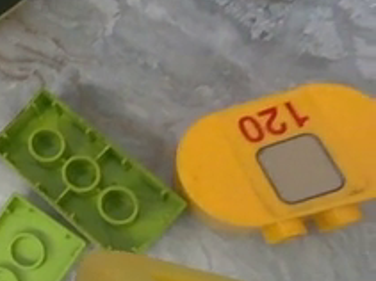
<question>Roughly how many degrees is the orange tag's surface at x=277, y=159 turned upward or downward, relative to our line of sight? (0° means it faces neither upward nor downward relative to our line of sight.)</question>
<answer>upward by 11°</answer>
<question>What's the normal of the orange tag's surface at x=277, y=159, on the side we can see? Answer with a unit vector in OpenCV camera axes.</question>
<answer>x=0.03, y=-0.21, z=-0.98</answer>
